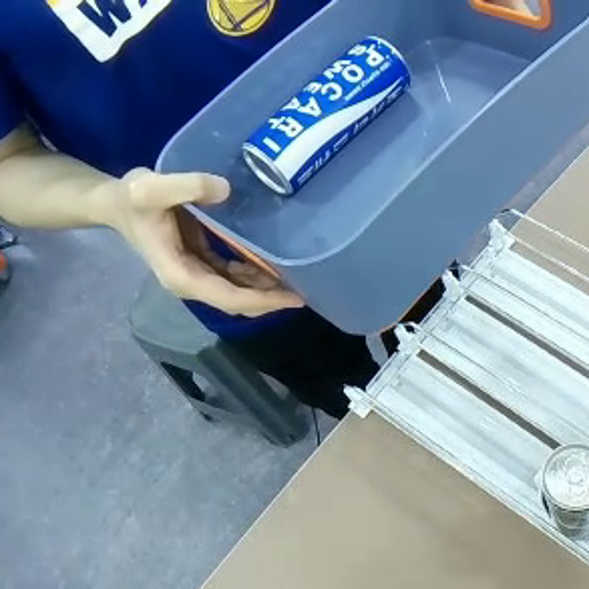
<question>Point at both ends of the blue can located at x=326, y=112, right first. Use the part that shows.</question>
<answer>x=398, y=50 and x=257, y=176</answer>
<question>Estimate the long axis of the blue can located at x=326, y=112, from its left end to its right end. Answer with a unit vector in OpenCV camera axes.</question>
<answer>[0.68, -0.72, 0.14]</answer>
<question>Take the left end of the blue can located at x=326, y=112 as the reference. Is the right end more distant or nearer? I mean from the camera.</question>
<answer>More distant.</answer>
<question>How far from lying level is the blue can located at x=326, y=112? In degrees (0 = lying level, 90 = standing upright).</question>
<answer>1°.</answer>
